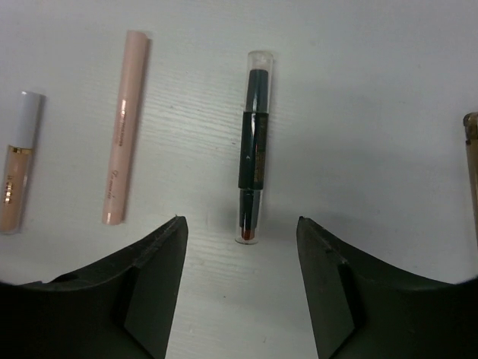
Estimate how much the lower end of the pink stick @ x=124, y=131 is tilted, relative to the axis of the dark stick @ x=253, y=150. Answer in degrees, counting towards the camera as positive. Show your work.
Ends: lower x=111, y=224; upper x=138, y=32
Axis, upper to lower (right, down, forward): [-0.18, 0.98, 0.10]
Other ends: lower x=246, y=243; upper x=260, y=51
Other axis, upper to lower: [-0.06, 0.99, 0.10]
Result: -2
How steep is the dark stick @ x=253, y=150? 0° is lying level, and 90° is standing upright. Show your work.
Ends: upper x=260, y=51; lower x=246, y=243
Axis, lower to upper (right, down, forward): [0.06, -0.99, -0.10]
Up: [-0.09, 0.09, -0.99]
Result: 0 degrees
